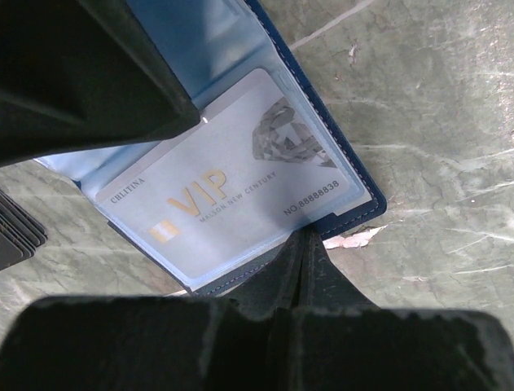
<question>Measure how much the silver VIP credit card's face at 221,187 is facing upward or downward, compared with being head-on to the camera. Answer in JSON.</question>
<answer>{"direction": "down", "degrees": 28}</answer>
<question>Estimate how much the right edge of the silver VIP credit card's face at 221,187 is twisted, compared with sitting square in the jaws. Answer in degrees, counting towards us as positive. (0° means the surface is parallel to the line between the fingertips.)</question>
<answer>-2</answer>
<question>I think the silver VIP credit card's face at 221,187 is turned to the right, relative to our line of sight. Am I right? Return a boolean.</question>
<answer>false</answer>
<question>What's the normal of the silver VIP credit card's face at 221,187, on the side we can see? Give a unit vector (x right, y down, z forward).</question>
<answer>x=-0.13, y=0.48, z=-0.87</answer>
